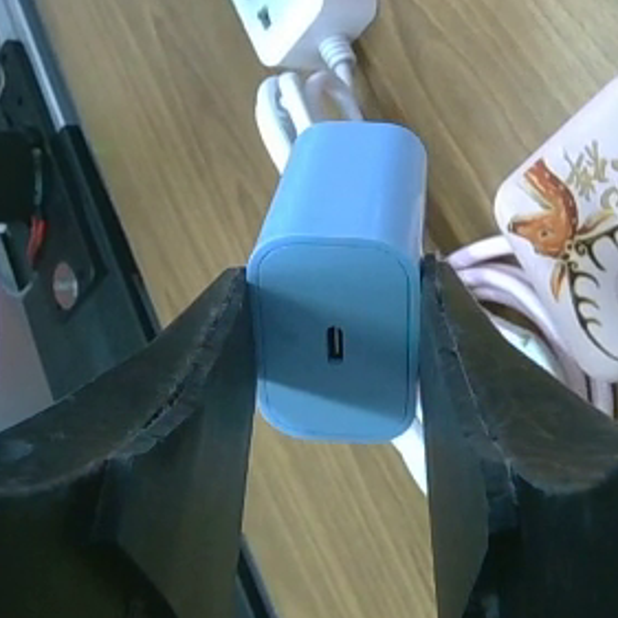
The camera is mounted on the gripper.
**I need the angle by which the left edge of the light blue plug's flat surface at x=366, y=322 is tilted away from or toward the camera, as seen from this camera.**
5° away

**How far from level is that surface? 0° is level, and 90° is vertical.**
43°

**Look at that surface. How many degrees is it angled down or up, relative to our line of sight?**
28° down

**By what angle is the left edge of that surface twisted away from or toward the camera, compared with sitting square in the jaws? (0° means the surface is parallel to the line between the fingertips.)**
4° away

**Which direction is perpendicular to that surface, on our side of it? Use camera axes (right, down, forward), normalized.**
(-0.14, 0.46, -0.88)

